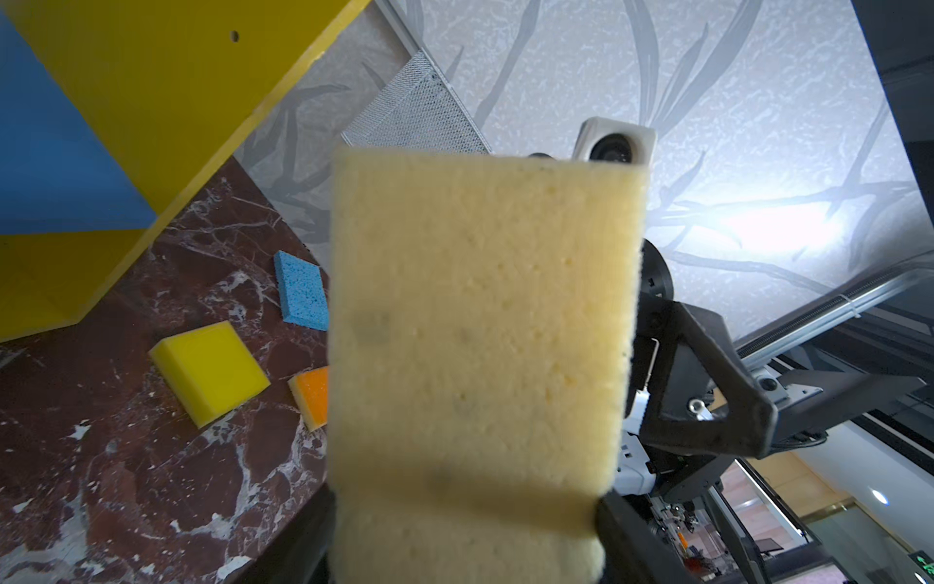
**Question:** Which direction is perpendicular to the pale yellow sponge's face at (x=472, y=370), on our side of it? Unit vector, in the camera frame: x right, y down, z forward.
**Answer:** x=-0.04, y=0.07, z=-1.00

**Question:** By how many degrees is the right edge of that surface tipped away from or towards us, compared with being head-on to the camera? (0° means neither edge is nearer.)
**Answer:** 2 degrees towards us

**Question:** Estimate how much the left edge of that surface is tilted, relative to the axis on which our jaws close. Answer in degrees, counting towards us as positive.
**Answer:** -4

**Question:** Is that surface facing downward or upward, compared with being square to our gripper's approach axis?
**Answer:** upward

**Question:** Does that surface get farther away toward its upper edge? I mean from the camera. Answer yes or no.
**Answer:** no

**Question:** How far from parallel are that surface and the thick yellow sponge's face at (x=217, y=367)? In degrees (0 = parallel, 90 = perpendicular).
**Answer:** 80 degrees

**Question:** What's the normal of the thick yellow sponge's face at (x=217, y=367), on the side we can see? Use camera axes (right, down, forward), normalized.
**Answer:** x=0.80, y=-0.55, z=-0.25

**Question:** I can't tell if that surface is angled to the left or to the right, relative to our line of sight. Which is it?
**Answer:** to the right

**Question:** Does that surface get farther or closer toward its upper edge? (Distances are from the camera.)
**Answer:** farther

